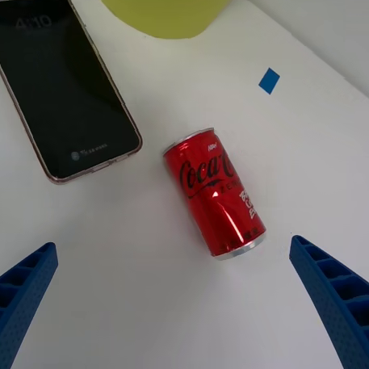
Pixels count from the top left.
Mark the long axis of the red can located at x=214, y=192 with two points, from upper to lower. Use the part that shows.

x=188, y=135 and x=241, y=253

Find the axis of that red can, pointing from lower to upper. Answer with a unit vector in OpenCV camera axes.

[-0.40, -0.91, 0.05]

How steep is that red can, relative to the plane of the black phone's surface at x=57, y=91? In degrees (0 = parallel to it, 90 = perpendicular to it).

1 degree

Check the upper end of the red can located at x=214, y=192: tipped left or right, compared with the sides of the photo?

Left

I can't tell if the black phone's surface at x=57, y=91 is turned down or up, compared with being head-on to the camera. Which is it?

Up

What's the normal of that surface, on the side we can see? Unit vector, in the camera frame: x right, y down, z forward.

[0.39, -0.25, -0.89]

